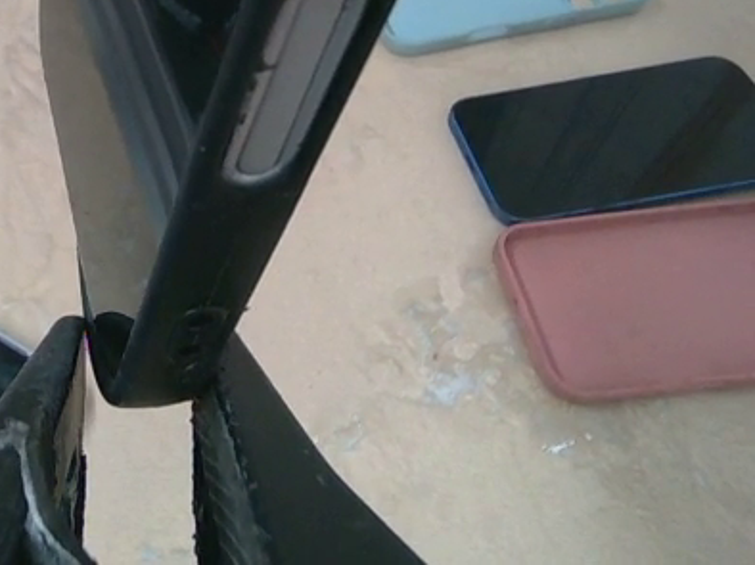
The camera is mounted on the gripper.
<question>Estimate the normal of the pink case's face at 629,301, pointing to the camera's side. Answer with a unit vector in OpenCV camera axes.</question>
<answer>[0.18, -0.40, -0.90]</answer>
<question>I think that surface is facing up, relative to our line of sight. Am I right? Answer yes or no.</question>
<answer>Yes.</answer>
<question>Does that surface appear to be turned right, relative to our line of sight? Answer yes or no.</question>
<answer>Yes.</answer>
